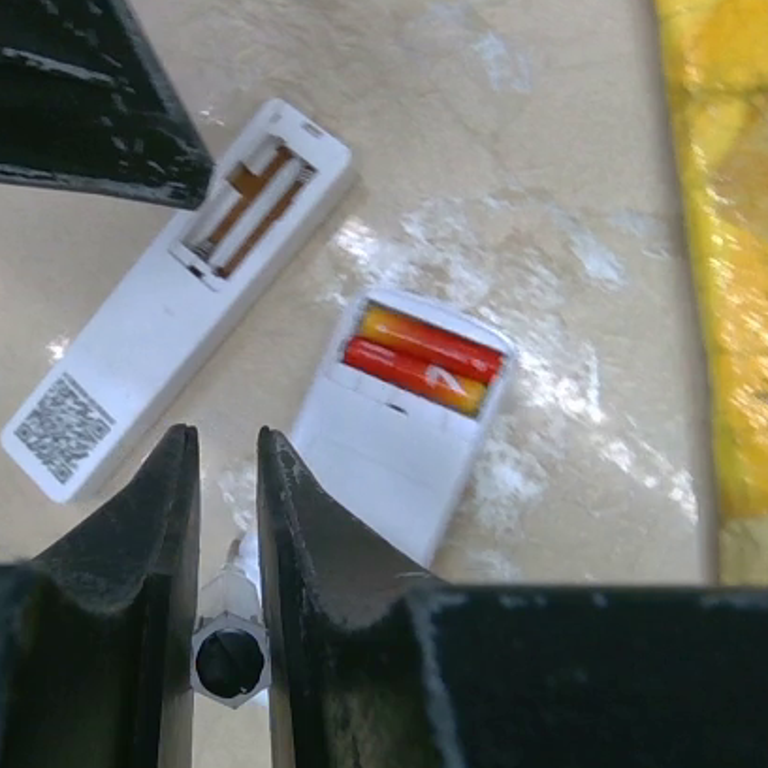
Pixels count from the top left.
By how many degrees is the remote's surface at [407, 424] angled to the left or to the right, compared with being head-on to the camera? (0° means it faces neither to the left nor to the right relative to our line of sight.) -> to the left by 1°
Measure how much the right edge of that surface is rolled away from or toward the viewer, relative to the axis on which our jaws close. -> toward the viewer by 14°
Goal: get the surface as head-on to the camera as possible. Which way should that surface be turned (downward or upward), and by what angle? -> turn it downward by 4°
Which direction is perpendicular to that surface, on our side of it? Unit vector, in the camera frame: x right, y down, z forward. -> x=-0.05, y=-0.12, z=-0.99
